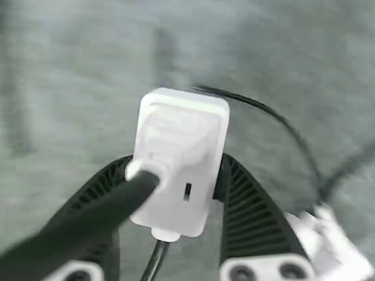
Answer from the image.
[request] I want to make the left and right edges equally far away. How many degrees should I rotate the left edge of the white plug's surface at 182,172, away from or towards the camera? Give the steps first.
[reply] Normal (right, down, forward): [-0.09, 0.18, -0.98]
Result: turn it towards the camera by 6 degrees
